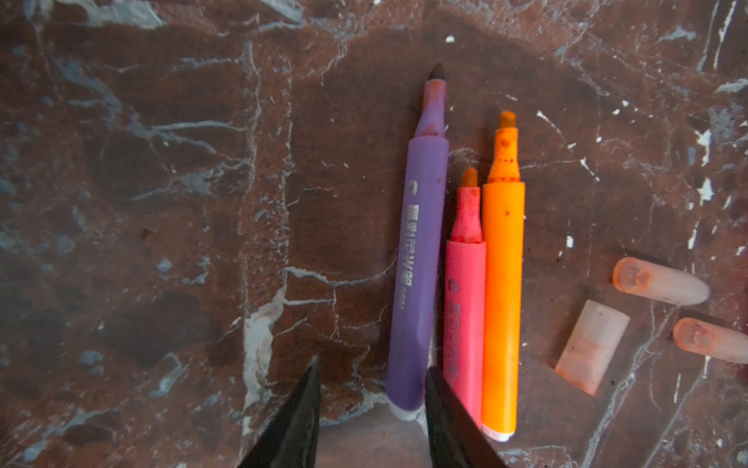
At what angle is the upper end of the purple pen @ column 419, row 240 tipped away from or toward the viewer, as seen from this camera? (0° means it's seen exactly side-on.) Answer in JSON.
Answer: {"direction": "toward", "degrees": 6}
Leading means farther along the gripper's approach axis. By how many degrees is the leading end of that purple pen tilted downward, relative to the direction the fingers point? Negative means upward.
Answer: -67
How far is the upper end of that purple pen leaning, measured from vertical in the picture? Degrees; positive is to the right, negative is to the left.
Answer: 6
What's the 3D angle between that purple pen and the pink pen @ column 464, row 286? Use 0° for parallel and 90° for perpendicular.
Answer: 5°
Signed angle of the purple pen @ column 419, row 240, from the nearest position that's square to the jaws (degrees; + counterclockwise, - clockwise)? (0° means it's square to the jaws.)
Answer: -6
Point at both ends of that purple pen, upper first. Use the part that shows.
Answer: column 436, row 64 and column 401, row 418
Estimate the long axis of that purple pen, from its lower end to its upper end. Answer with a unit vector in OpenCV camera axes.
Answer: (0.09, -0.99, -0.07)
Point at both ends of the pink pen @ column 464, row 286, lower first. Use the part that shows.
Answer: column 460, row 422 and column 468, row 168
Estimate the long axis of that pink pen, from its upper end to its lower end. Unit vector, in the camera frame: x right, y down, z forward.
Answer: (-0.02, 1.00, 0.05)
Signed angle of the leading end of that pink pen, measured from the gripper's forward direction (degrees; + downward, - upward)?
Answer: -66
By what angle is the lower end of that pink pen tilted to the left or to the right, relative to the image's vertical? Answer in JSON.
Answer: {"direction": "left", "degrees": 2}
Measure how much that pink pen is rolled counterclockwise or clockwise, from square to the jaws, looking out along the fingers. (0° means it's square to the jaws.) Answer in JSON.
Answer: {"direction": "CW", "degrees": 1}
